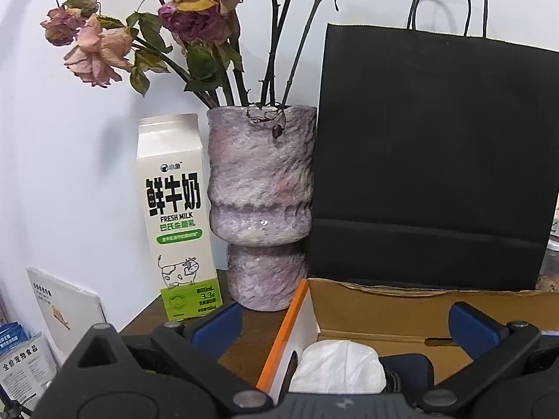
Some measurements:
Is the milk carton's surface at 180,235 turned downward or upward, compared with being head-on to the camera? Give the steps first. Normal (right, down, forward): (0.32, 0.26, -0.91)
Result: Down
